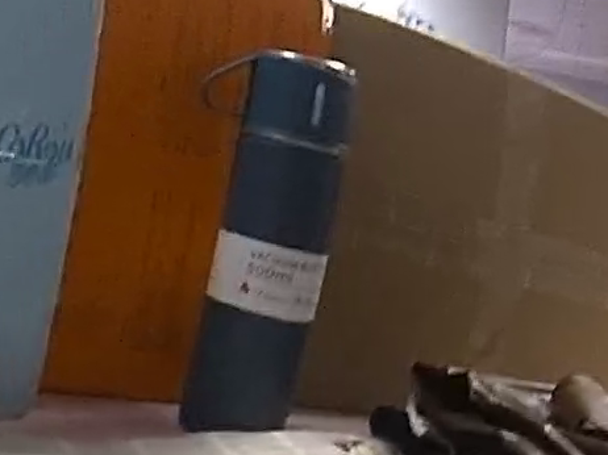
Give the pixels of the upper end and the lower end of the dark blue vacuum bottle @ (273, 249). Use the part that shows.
(306, 55) and (229, 441)
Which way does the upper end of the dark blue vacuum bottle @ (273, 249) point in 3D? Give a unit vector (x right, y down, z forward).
(0.22, -0.97, -0.06)
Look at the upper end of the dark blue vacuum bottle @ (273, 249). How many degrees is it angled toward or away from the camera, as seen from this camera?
Toward by 5°.
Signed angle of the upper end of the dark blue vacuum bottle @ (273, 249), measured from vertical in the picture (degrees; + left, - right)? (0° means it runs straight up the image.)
-11
